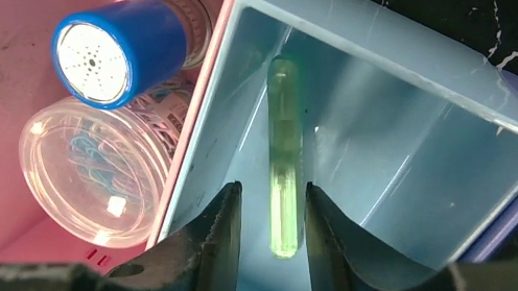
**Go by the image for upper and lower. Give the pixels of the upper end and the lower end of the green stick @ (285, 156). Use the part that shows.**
(282, 55) and (287, 258)

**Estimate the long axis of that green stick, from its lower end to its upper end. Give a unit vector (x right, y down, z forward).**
[-0.03, -0.98, -0.18]

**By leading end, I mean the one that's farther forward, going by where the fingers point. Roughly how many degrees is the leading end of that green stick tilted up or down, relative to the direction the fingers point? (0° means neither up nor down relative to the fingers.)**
50° up

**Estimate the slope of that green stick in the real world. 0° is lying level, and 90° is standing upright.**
13°

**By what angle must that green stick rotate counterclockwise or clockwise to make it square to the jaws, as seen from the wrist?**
Turn it 1° clockwise

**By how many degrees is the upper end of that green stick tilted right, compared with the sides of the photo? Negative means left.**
-1

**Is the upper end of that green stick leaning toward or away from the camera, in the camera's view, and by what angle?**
13° toward the camera

